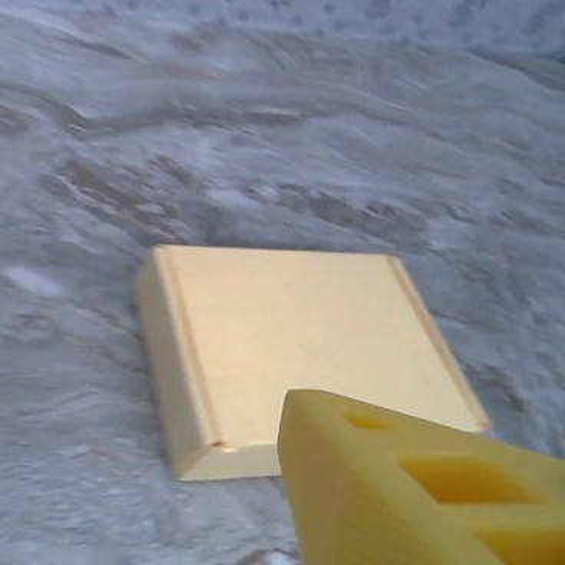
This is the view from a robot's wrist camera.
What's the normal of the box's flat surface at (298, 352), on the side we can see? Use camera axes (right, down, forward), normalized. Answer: [0.47, -0.53, -0.70]
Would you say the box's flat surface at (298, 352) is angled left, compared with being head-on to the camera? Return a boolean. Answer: false
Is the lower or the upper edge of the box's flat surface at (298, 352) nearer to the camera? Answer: lower
